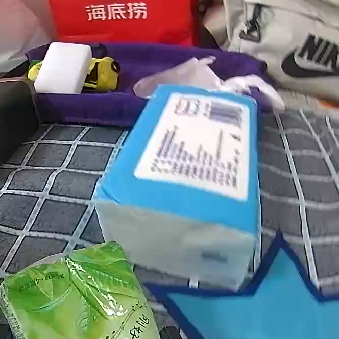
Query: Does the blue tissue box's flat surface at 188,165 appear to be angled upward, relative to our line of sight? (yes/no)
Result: Yes.
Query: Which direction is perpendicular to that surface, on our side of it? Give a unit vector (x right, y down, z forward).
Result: [0.03, -0.77, -0.63]
